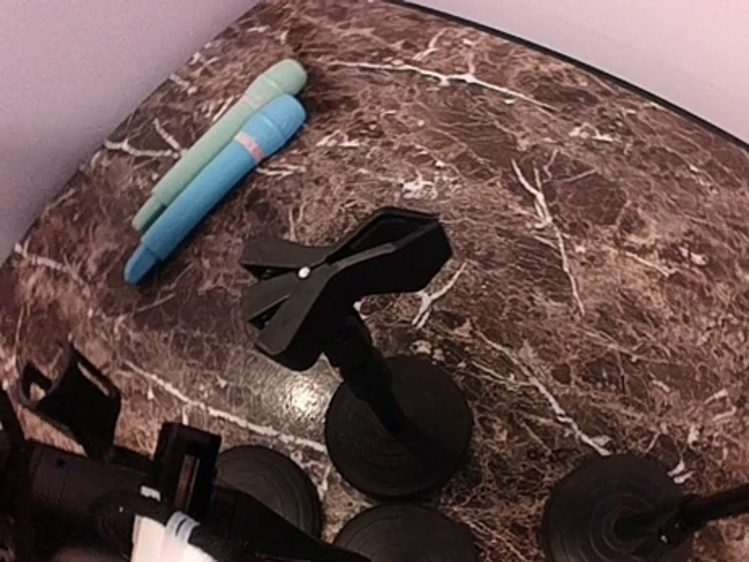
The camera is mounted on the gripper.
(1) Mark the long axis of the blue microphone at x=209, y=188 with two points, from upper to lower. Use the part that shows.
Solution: x=299, y=102 and x=127, y=280
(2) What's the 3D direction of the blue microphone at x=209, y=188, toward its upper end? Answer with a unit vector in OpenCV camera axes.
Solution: x=0.66, y=-0.73, z=0.20
